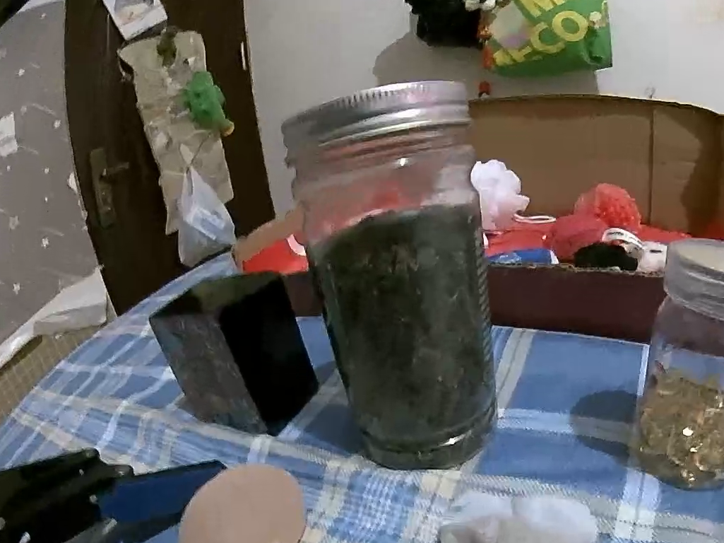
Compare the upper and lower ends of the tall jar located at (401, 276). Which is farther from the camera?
Lower

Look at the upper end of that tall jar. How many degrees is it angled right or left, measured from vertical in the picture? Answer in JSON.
{"direction": "left", "degrees": 8}

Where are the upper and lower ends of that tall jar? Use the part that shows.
(380, 87) and (433, 469)

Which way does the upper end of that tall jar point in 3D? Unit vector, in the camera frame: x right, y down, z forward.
[-0.19, -0.94, -0.28]

